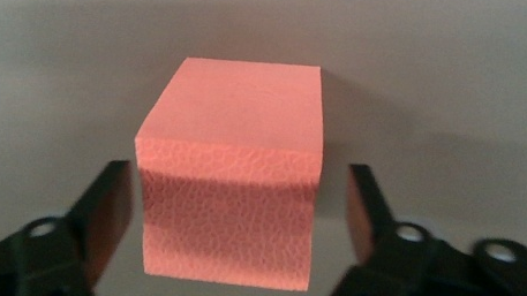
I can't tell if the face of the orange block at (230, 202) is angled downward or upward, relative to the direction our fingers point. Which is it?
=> downward
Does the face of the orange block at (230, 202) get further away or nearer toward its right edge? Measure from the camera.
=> nearer
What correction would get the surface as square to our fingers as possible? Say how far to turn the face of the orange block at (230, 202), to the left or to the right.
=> turn it 5 degrees to the right
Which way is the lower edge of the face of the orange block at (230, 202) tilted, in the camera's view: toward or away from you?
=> away from me
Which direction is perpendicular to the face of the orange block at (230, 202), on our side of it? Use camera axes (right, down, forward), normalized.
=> [-0.10, 0.52, -0.85]
